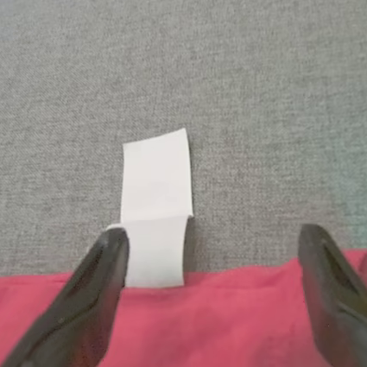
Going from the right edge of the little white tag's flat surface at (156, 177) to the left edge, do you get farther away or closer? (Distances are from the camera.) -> farther away
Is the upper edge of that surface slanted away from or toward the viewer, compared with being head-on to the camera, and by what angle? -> 30 deg away
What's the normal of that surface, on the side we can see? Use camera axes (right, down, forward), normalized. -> x=-0.30, y=-0.46, z=-0.83
